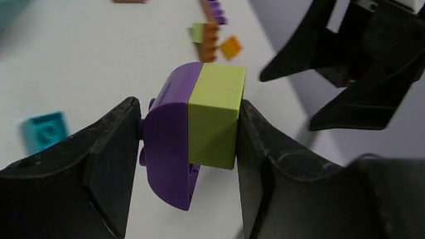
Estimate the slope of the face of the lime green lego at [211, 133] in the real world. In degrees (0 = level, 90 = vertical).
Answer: 74°
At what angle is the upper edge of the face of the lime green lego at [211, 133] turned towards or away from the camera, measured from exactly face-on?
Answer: 38° towards
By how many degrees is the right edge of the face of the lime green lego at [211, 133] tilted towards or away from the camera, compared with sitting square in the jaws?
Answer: 7° towards
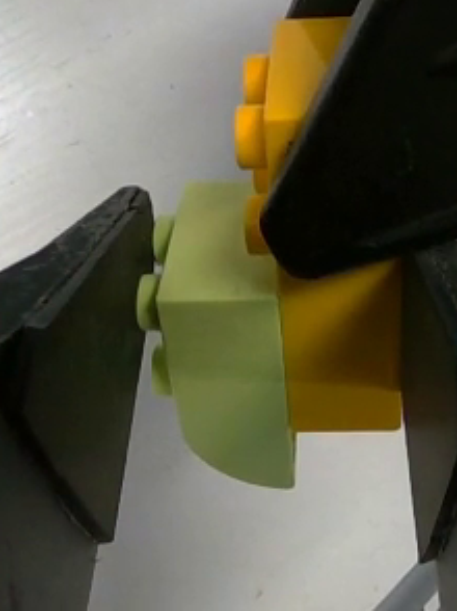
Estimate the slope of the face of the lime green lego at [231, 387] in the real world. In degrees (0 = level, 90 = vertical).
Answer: 43°
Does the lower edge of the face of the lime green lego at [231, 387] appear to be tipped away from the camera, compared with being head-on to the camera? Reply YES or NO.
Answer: YES
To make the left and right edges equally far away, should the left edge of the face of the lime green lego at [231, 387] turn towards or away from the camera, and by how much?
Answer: Turn it 8° towards the camera
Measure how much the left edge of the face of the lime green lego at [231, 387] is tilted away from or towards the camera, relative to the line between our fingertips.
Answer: 2° away
